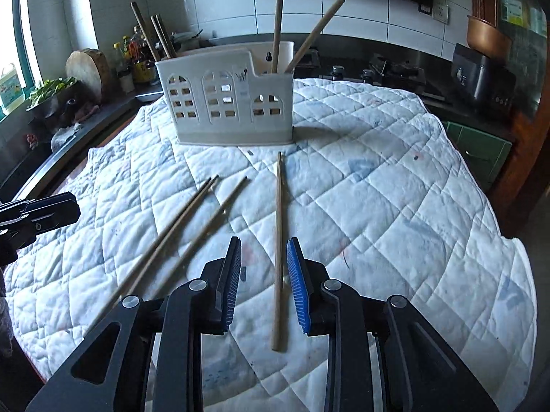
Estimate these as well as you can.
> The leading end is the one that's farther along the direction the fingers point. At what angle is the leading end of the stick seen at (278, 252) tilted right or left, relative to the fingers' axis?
right by 4 deg
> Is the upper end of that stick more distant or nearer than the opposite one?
more distant
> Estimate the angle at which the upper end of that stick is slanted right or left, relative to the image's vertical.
right by 1 deg
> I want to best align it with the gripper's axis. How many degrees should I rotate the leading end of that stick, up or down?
turn it down by 30 deg
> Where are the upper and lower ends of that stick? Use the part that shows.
(279, 152) and (276, 350)
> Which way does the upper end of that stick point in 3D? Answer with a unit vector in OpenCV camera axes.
x=0.01, y=-0.76, z=0.65
